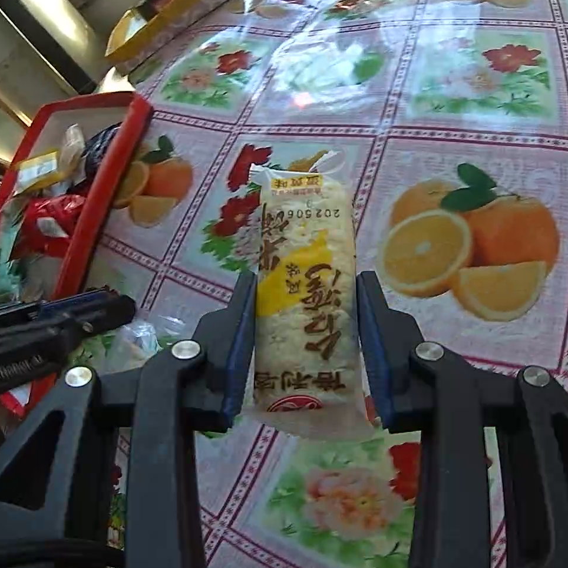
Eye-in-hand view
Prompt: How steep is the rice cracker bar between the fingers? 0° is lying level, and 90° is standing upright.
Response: 3°.

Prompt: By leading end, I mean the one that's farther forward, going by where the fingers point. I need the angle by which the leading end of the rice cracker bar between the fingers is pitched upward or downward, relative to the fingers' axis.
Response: 42° upward.

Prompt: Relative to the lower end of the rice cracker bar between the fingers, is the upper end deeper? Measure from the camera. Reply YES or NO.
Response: YES

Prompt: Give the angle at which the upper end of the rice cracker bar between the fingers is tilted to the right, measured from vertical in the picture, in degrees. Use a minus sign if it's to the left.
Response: -2

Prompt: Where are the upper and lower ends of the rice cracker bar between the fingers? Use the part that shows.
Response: <303, 167> and <313, 442>

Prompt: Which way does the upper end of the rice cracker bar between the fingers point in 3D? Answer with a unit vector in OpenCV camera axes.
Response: x=-0.01, y=-0.95, z=0.32

